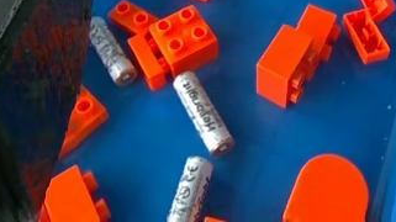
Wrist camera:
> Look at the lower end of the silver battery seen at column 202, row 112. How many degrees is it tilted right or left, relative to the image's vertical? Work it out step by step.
Ends: lower column 226, row 153; upper column 180, row 73
Result: Right by 30 deg
